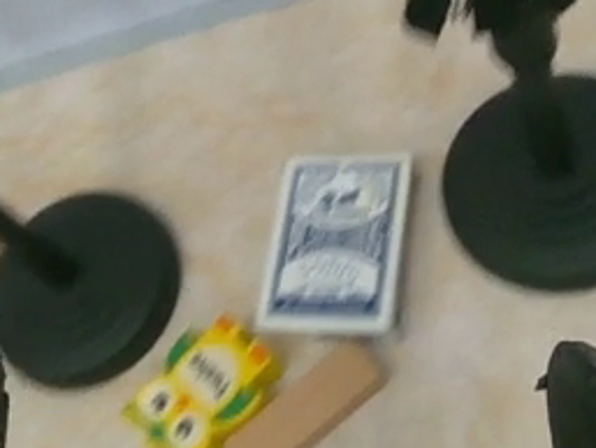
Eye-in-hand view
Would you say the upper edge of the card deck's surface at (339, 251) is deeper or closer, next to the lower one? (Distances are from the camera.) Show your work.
Normal (right, down, forward): x=-0.35, y=-0.46, z=-0.82
Result: deeper

